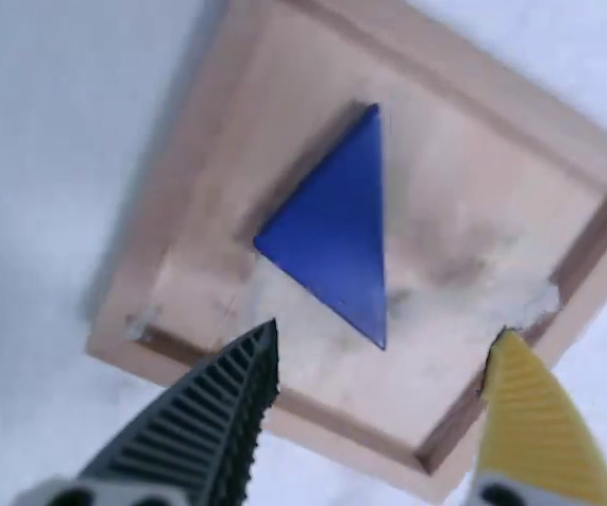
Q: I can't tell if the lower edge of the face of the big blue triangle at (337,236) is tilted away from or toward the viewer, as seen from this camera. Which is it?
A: away from the viewer
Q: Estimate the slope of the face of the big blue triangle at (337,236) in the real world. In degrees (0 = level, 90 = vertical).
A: 1°
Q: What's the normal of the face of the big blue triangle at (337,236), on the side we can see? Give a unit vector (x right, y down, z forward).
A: [0.01, 0.33, -0.94]
